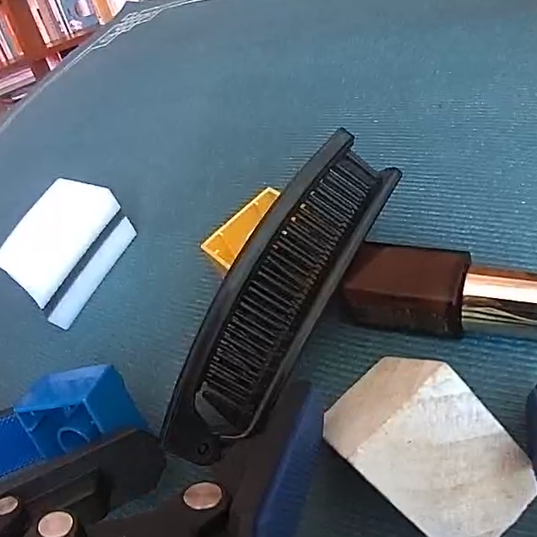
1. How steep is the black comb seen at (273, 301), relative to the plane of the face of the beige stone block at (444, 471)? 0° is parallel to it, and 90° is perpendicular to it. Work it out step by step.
Ends: upper (369, 144); lower (187, 462)
Axis, lower to upper (right, down, forward): x=0.51, y=-0.83, z=0.22
Other normal: x=0.07, y=-0.17, z=-0.98
Result: 3 deg
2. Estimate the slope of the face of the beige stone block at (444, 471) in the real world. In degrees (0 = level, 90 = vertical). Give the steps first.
Normal (right, down, forward): x=0.07, y=-0.17, z=-0.98
Up: x=-0.36, y=-0.64, z=-0.67
Result: 42 deg
